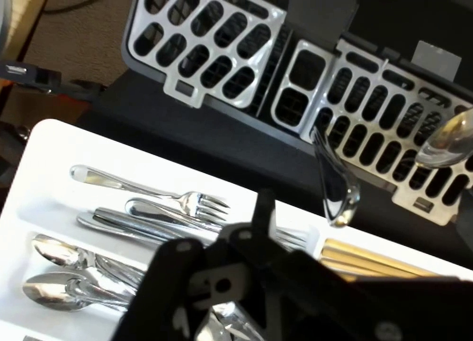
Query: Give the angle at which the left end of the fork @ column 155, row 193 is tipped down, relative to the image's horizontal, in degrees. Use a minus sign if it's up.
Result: -15
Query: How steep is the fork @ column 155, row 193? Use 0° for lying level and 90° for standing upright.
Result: 1°
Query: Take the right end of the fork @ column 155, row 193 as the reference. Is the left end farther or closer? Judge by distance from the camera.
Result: farther
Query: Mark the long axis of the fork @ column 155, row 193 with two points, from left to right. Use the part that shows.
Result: column 70, row 169 and column 227, row 213
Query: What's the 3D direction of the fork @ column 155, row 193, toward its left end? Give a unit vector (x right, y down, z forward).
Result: x=-0.95, y=-0.27, z=0.18
